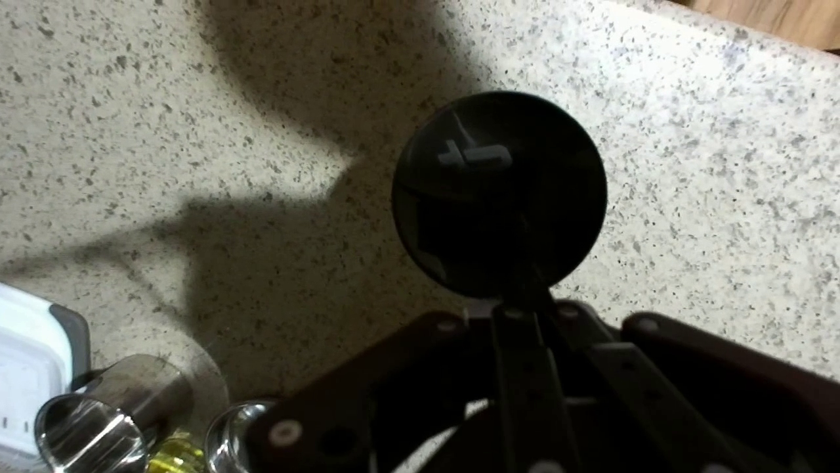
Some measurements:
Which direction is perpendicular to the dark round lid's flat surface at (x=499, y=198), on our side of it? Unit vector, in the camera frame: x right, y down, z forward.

(-0.04, 0.12, -0.99)

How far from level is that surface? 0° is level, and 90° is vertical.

10°

